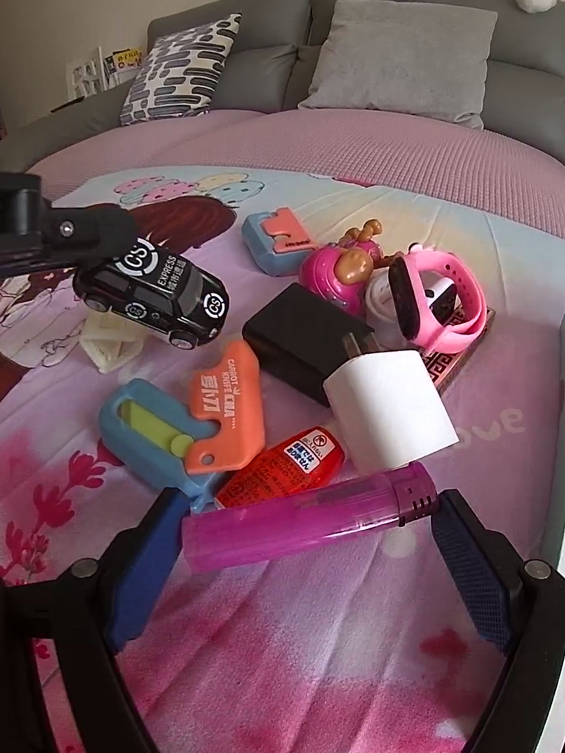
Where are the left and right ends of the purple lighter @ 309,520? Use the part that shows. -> 180,547 and 435,483
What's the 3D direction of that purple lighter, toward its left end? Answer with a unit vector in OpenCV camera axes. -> x=-0.97, y=0.23, z=-0.04
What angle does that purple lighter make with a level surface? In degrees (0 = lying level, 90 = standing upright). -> 0°
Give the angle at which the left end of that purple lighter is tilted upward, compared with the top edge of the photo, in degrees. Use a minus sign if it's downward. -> -14
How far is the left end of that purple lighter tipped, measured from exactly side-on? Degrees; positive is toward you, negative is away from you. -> 1
